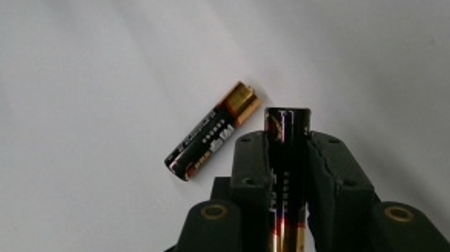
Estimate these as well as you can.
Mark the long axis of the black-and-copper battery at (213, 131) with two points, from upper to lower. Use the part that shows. (252, 89) and (173, 173)
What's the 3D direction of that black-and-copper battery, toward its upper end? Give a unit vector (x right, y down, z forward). x=0.68, y=-0.73, z=0.01
